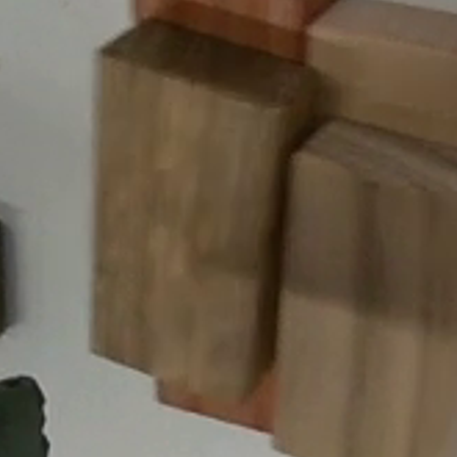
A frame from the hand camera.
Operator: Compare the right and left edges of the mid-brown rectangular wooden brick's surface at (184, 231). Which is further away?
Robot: Left.
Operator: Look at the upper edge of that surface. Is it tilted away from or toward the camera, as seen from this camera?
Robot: Toward.
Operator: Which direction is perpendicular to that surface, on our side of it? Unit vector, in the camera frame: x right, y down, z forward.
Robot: x=-0.42, y=0.47, z=-0.78
